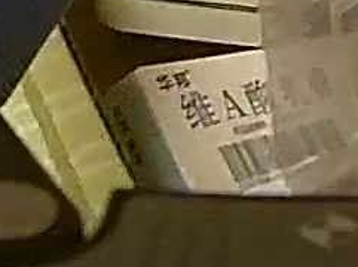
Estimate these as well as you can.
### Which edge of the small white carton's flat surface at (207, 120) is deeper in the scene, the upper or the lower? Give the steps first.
Normal (right, down, forward): x=0.53, y=-0.49, z=-0.70
Result: upper

